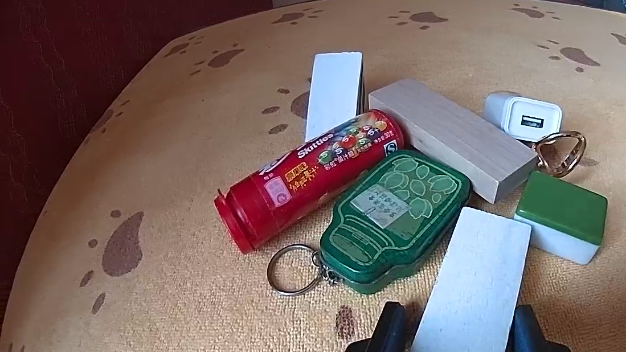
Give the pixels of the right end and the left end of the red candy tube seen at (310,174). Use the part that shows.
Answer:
(396,120) and (229,233)
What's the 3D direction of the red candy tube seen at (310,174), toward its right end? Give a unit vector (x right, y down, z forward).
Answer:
(0.81, -0.53, 0.24)
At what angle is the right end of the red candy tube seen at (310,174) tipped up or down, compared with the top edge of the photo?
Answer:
Up by 34°
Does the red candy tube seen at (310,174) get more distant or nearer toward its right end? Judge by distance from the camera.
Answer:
More distant
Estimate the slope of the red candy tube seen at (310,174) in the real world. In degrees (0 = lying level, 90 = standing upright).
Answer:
3°
